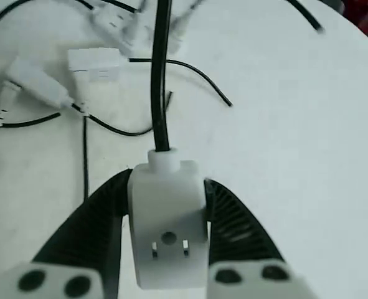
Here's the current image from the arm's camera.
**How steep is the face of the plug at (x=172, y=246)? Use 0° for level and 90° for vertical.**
24°

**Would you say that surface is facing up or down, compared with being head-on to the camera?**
down

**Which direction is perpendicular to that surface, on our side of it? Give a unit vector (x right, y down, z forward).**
x=0.03, y=0.12, z=-0.99

